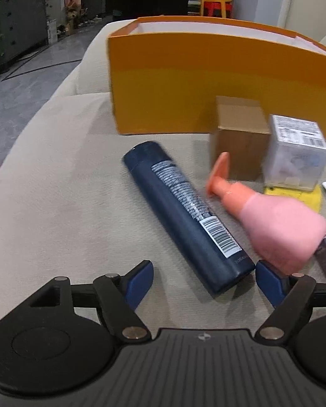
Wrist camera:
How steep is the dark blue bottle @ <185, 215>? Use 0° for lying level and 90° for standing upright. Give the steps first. Ends: upper <136, 145>; lower <235, 285>
Axis, lower to upper (right, down, forward): (-0.49, -0.73, 0.48)
Up: (-0.06, -0.60, -0.79)
Result: 5 deg
